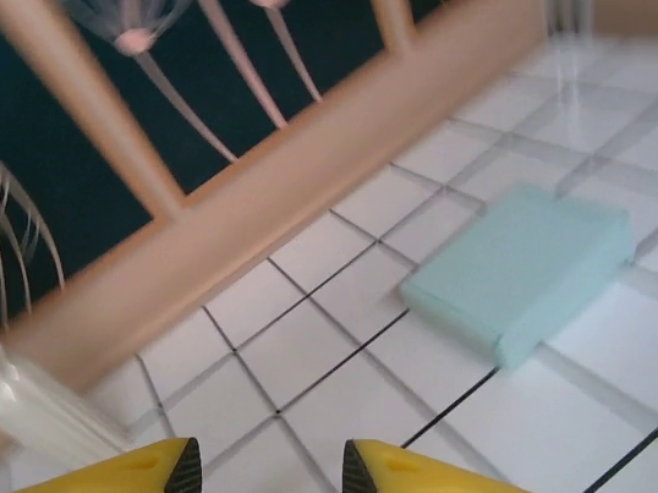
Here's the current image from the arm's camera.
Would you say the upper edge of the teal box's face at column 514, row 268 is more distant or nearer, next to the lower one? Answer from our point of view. more distant
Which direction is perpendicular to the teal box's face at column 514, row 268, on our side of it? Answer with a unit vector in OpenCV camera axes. [-0.34, -0.69, -0.64]
